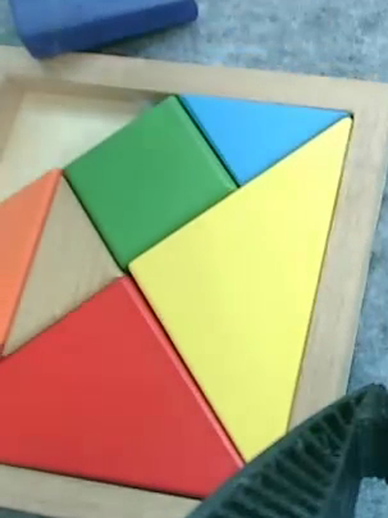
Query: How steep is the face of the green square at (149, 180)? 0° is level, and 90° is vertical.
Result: 2°.
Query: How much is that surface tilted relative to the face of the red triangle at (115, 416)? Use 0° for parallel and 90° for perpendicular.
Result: 3°.
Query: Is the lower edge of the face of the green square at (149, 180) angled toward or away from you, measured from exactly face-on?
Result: Toward.
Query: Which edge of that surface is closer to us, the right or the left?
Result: Right.
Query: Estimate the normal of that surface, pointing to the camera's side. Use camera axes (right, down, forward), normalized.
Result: [-0.38, -0.27, -0.88]
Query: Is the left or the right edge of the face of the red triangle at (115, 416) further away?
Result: Left.
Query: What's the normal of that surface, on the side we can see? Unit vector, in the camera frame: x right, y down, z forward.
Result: [-0.42, -0.26, -0.87]
